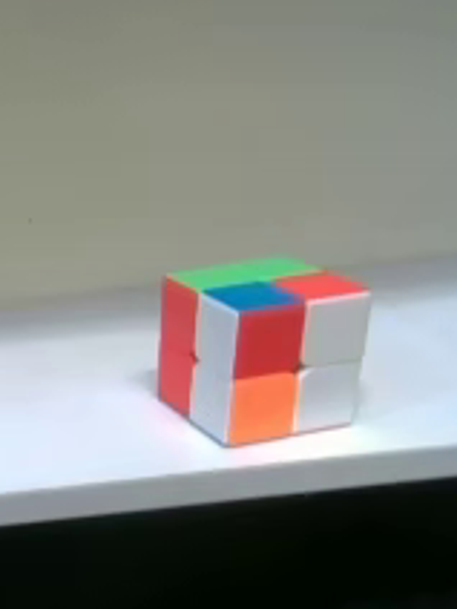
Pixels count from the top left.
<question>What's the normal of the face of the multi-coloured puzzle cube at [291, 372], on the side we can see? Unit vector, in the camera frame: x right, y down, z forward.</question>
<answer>[0.54, 0.37, -0.76]</answer>
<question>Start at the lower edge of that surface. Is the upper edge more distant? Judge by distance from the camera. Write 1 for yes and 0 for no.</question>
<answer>0</answer>
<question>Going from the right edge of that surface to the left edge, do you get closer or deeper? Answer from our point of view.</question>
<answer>closer</answer>
